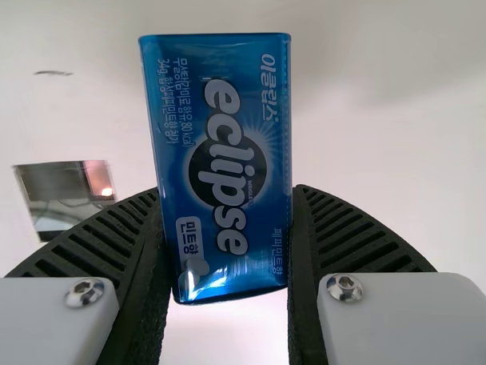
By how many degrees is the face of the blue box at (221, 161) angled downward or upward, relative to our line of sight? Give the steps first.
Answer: Normal (right, down, forward): (0.12, 0.28, -0.95)
Result: Downward by 13°
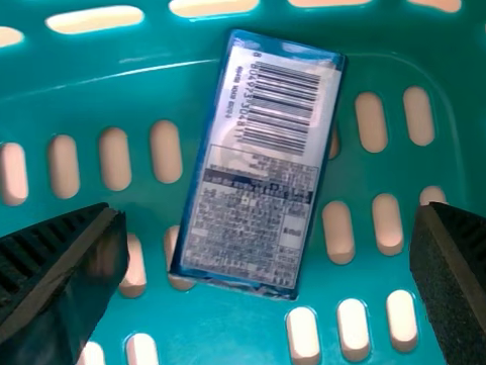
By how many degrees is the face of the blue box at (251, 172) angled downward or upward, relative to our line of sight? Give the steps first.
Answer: Normal (right, down, forward): (-0.12, -0.02, -0.99)
Result: Upward by 3°
